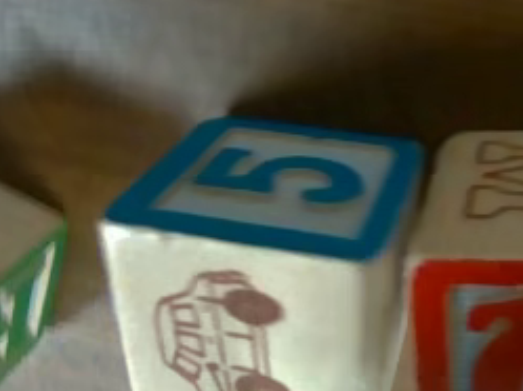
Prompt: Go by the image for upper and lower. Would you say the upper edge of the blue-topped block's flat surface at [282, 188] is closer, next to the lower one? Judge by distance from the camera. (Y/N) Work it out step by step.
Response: Normal (right, down, forward): x=-0.09, y=-0.83, z=-0.55
Result: N

